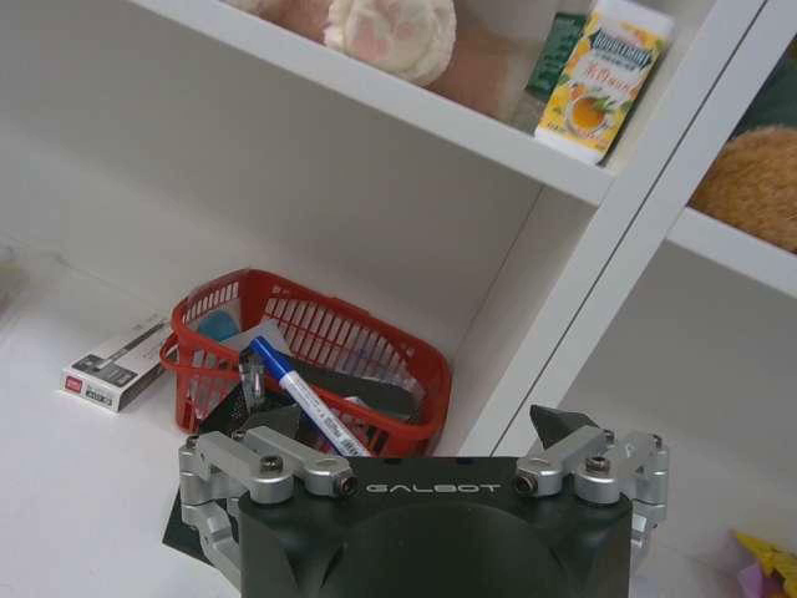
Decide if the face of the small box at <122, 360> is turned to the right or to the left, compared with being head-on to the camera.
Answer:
to the right
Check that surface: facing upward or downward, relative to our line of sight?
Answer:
upward
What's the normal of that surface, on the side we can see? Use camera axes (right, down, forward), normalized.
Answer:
(0.39, -0.85, -0.36)
